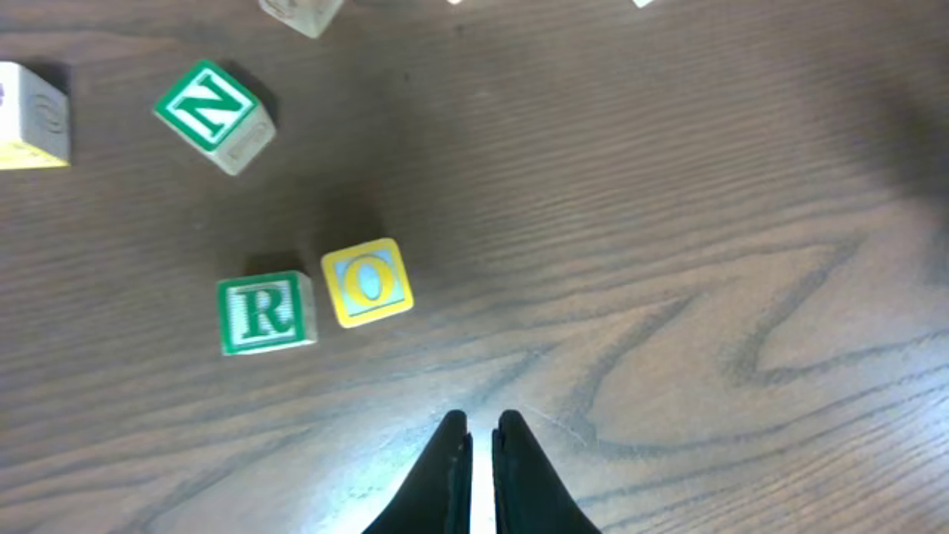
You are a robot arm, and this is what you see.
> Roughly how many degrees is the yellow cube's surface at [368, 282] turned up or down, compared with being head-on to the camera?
5 degrees up.
